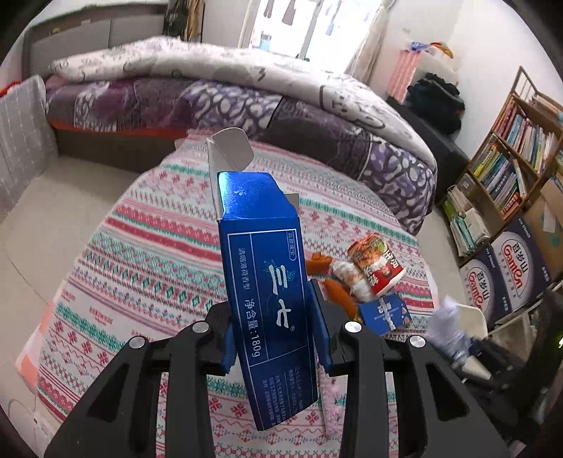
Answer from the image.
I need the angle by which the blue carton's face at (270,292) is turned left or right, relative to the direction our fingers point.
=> 28 degrees right
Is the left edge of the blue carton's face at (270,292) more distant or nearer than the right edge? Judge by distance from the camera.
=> Nearer
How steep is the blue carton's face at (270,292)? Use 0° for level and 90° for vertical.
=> 32 degrees
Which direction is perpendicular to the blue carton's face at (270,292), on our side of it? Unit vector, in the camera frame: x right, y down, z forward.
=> (0.48, -0.10, -0.87)
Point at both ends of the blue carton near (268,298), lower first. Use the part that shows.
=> (290,426) and (250,167)
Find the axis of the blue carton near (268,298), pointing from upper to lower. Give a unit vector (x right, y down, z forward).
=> (0.14, 0.99, -0.08)
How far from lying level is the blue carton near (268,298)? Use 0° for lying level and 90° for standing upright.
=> 30 degrees
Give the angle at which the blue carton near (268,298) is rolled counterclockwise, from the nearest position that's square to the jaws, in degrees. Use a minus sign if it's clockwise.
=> 9
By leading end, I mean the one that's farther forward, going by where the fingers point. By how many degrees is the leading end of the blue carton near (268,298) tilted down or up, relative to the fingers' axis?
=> 71 degrees up
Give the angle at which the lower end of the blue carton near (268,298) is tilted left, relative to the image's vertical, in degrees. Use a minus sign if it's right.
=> -9
